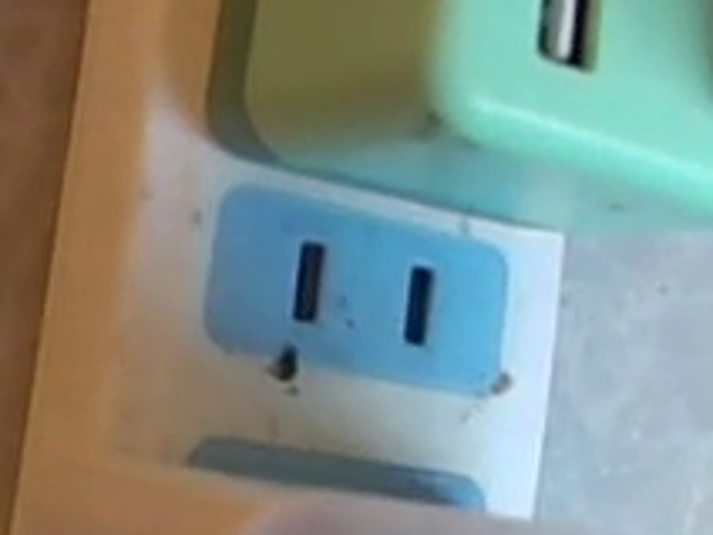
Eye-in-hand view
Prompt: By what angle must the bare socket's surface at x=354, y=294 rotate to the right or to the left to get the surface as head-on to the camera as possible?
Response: turn it left by 25 degrees

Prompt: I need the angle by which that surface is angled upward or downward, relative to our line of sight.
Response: up by 1 degree

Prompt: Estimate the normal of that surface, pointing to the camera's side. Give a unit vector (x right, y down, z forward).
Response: (0.42, -0.04, -0.91)

